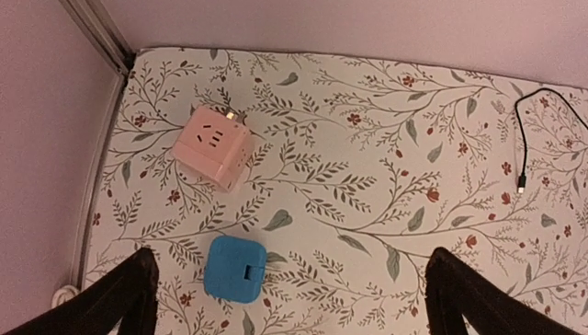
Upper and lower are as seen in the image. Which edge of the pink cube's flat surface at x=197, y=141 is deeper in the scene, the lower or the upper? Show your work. Normal (right, down, forward): x=0.01, y=-0.23, z=-0.97
Result: The upper edge
